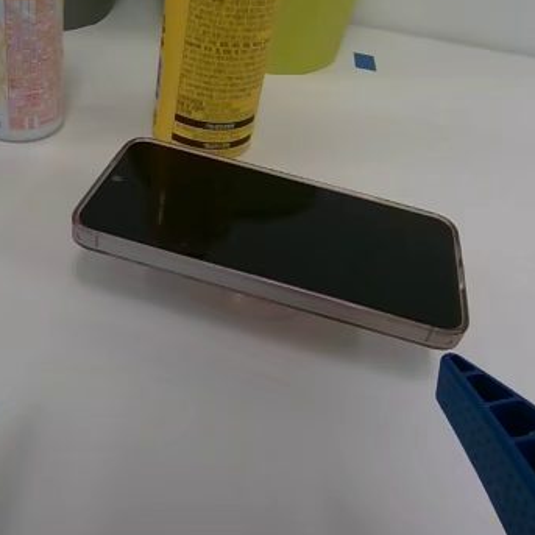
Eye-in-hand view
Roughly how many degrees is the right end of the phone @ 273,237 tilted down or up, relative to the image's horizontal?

17 degrees down

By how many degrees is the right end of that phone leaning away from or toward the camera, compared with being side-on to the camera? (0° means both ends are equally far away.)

3 degrees toward the camera

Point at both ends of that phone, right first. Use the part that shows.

474,299 and 84,180

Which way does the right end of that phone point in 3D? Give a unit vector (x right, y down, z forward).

(0.95, 0.30, -0.04)

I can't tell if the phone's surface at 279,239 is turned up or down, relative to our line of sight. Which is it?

Up

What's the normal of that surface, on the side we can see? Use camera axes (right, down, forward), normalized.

(0.20, -0.73, -0.65)

